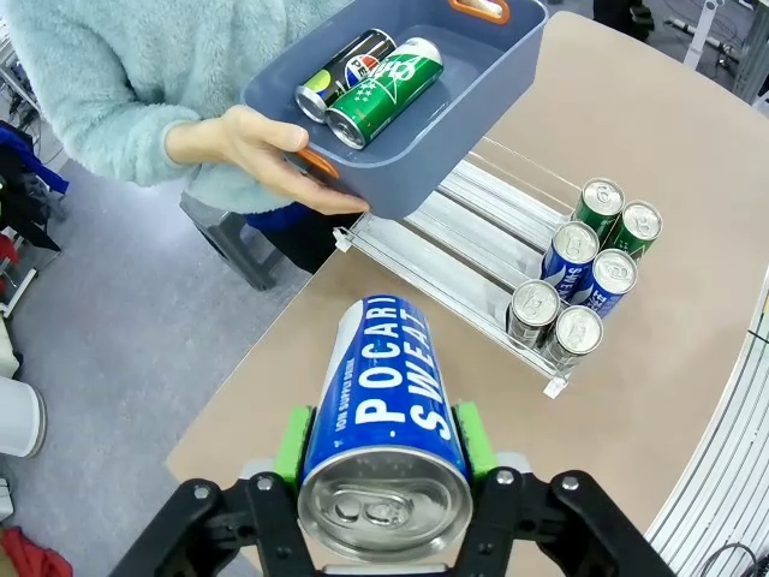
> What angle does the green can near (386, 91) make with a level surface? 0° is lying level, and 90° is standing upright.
1°
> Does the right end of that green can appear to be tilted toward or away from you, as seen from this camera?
Away from me
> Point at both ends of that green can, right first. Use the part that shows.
(436, 46) and (339, 138)
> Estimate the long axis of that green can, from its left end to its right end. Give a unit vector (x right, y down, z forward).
x=0.63, y=-0.76, z=0.14
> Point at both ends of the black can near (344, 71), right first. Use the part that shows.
(387, 33) and (302, 110)
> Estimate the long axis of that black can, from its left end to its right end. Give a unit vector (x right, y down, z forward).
x=0.65, y=-0.76, z=0.08
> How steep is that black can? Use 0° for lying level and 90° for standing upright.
4°
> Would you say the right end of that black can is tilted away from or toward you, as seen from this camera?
Away from me
